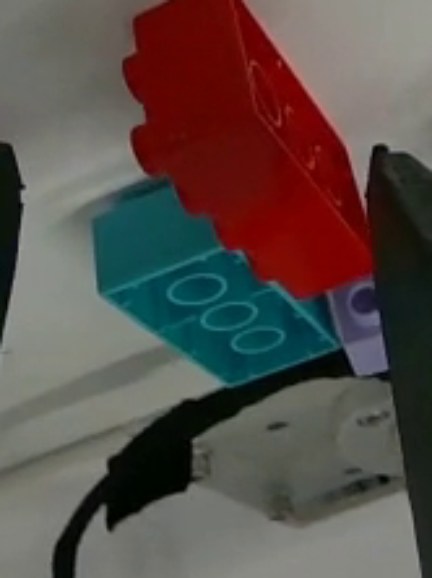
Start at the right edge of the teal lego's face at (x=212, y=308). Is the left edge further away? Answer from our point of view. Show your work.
Normal (right, down, forward): (0.17, 0.86, -0.47)
Result: no
